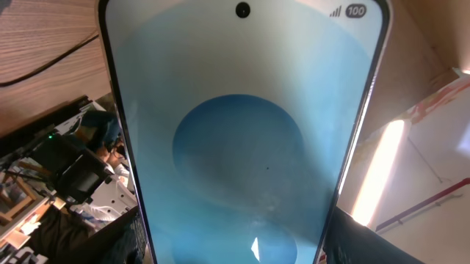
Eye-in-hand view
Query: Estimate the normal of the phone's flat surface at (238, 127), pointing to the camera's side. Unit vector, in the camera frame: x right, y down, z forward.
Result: (-0.01, 0.44, -0.90)
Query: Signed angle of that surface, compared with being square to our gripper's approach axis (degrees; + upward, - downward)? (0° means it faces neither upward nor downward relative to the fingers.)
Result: 0
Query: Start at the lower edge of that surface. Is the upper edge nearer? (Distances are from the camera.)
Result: Yes
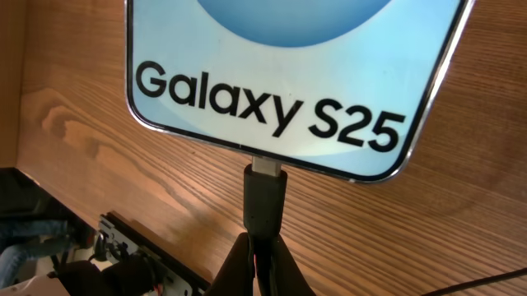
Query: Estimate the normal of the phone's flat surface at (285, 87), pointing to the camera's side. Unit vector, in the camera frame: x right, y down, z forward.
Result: (-0.22, 0.26, -0.94)
